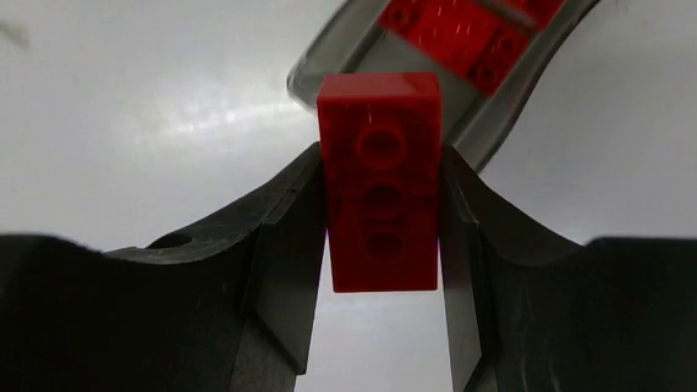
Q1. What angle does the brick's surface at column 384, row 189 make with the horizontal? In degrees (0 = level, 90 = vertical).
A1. 16°.

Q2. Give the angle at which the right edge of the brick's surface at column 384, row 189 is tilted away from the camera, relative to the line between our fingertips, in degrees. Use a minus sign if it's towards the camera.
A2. 1

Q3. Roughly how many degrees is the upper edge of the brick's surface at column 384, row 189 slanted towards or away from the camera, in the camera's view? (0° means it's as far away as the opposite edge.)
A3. Towards by 30°.

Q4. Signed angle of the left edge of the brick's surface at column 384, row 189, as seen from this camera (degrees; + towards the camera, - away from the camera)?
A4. -2

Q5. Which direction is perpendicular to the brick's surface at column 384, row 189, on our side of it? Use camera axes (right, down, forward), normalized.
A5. x=-0.09, y=0.50, z=-0.86

